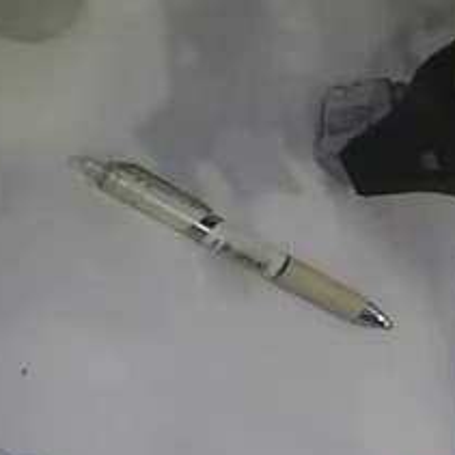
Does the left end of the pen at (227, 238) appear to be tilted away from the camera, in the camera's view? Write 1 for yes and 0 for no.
0
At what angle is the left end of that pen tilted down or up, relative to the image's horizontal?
29 degrees up
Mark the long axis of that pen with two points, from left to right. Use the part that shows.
(74, 152) and (389, 329)
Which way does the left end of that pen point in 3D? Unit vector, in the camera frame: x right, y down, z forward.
x=-0.84, y=-0.51, z=-0.20
